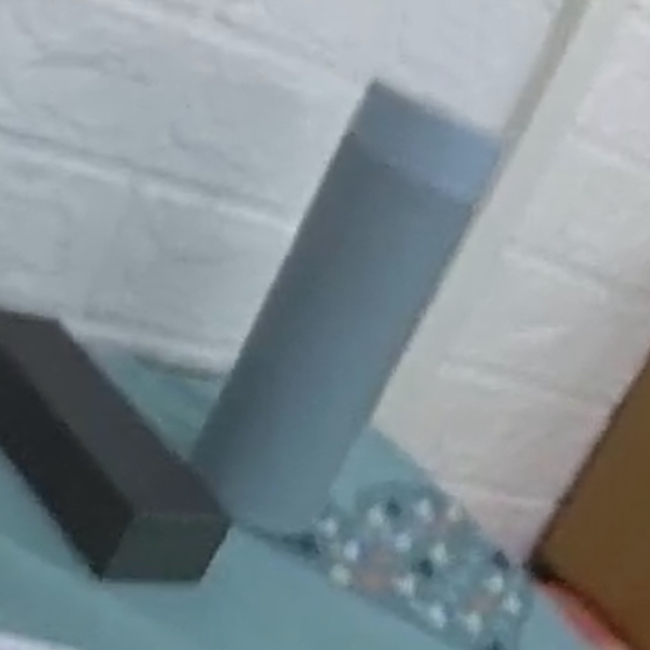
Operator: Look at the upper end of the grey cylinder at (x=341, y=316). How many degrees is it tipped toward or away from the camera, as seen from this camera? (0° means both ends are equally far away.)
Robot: 15° toward
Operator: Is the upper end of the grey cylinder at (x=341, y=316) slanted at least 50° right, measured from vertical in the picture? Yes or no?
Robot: no
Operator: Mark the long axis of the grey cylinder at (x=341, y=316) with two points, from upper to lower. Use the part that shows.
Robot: (x=439, y=110) and (x=238, y=522)
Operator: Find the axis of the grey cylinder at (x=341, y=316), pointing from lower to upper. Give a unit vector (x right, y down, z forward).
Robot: x=0.43, y=-0.87, z=-0.26
